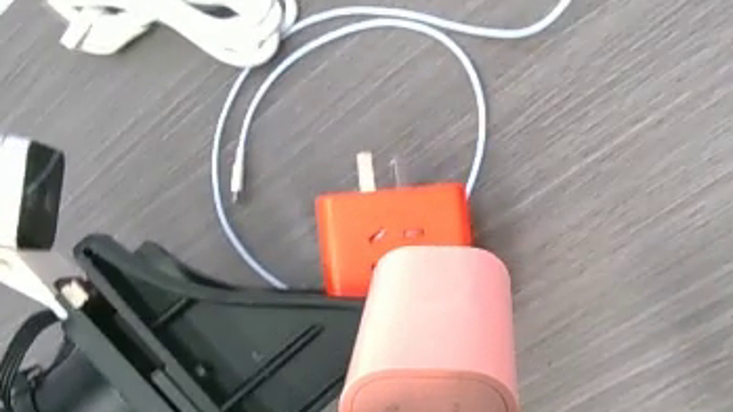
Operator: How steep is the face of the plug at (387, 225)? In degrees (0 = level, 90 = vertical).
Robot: 35 degrees
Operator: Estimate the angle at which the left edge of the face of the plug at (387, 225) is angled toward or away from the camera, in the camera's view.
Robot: 4 degrees toward
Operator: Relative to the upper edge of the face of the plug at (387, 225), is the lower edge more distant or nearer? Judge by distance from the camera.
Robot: nearer
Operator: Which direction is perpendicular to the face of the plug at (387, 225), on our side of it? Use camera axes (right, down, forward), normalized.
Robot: [0.04, -0.30, -0.95]
